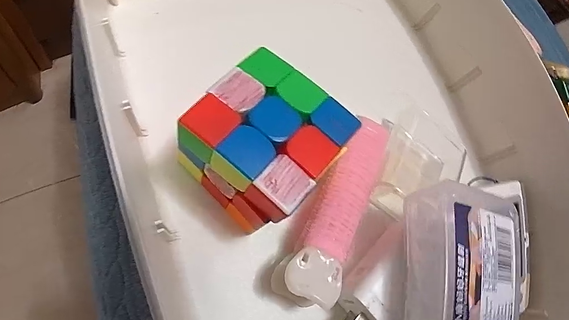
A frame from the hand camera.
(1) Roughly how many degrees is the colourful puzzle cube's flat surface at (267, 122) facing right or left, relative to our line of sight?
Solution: right by 14°
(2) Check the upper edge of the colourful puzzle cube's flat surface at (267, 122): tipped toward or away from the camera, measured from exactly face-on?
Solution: away from the camera
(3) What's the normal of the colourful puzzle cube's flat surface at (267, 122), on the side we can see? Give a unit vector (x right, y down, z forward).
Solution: x=0.26, y=-0.35, z=-0.90
